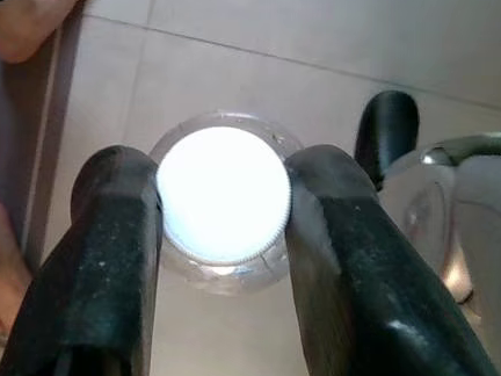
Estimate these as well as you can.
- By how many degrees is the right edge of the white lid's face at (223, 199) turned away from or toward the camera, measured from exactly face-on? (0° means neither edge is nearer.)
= away by 2°
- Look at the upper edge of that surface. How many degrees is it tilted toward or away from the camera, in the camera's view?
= toward by 4°
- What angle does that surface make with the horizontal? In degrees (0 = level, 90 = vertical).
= 11°
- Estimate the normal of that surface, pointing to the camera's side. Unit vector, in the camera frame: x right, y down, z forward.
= x=0.10, y=0.05, z=-0.99
